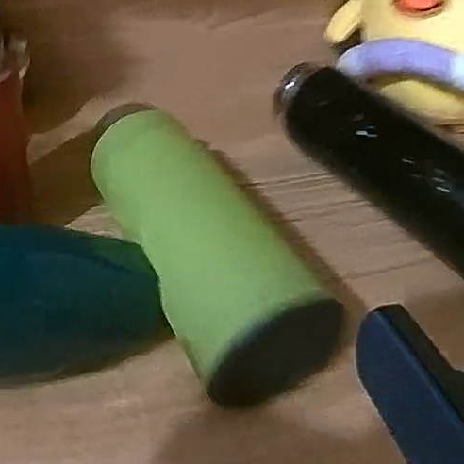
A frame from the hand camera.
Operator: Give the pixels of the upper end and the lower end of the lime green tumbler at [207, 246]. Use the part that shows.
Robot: [116, 110] and [297, 382]
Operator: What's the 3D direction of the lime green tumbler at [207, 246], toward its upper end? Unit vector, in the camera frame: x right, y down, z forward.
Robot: x=-0.46, y=-0.62, z=0.63
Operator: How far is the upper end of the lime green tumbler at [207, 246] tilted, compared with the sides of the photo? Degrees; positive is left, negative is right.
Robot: 34
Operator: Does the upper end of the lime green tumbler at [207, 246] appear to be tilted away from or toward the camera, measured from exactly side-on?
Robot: Away
